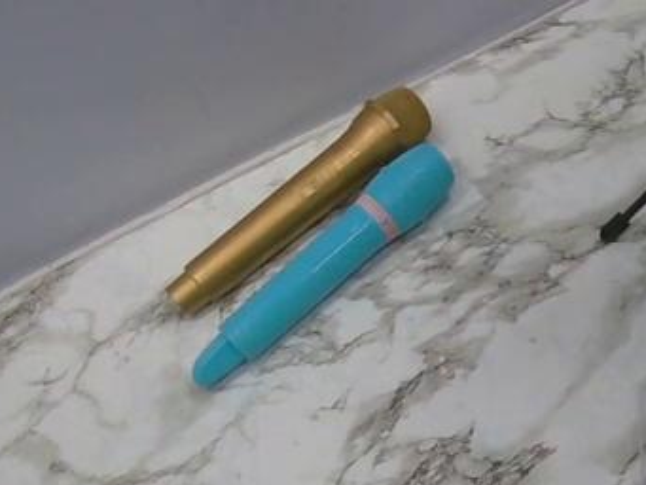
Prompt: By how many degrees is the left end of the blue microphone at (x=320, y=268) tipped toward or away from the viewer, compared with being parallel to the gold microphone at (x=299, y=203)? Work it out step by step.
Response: Ends: left (x=195, y=381); right (x=444, y=156)
Axis, right to left (right, down, forward): [-0.74, 0.66, -0.13]
Other ends: left (x=176, y=303); right (x=423, y=104)
Other axis, right to left: [-0.77, 0.63, -0.09]
Result: toward by 3°

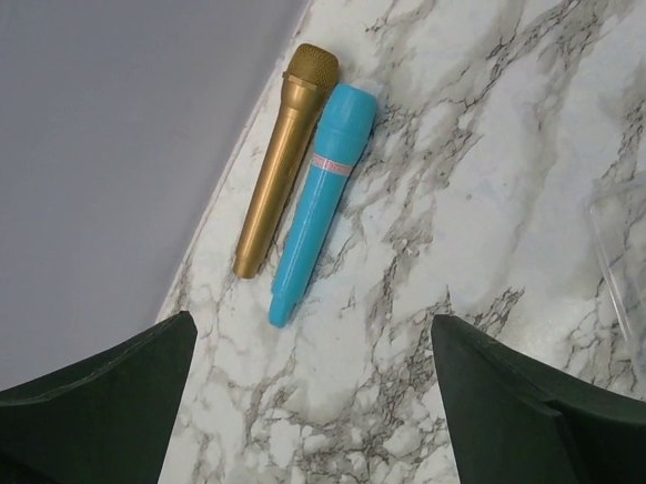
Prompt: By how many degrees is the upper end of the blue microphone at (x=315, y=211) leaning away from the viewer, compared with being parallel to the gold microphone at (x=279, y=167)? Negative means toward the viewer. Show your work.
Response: Ends: upper (x=358, y=88); lower (x=275, y=326)
Axis, lower to upper (right, down, forward): [0.33, -0.90, -0.28]
Other ends: upper (x=320, y=48); lower (x=242, y=277)
Other axis, lower to upper: [0.36, -0.87, -0.35]
Result: 4

